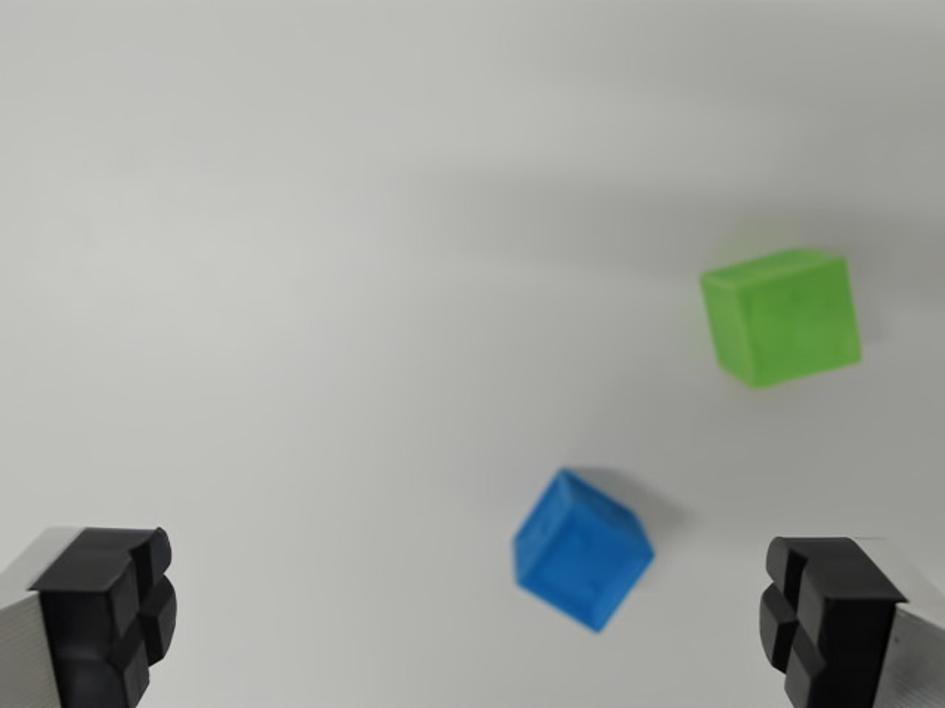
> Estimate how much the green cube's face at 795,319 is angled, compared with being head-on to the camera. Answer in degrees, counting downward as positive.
8
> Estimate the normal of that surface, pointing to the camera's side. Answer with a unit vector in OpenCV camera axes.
(-0.01, 0.17, -0.98)
